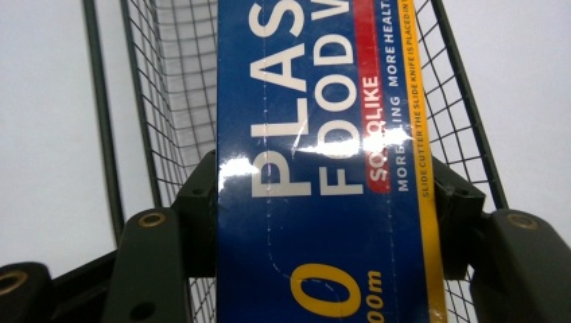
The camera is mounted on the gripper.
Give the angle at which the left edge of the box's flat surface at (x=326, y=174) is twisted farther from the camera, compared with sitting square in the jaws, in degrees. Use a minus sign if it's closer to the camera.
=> 5
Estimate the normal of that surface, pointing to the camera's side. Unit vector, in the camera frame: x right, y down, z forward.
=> x=-0.08, y=-0.15, z=-0.99
